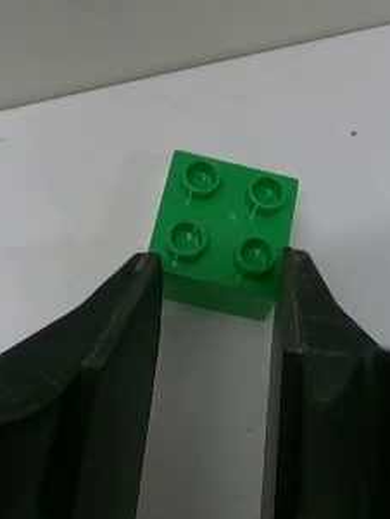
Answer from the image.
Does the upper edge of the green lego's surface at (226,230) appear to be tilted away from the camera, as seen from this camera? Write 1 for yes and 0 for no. 1
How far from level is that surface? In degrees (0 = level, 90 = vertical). 6 degrees
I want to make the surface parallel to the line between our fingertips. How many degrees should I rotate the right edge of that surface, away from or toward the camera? turn it 7 degrees toward the camera
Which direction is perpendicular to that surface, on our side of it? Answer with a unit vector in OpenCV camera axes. [0.08, -0.26, -0.96]
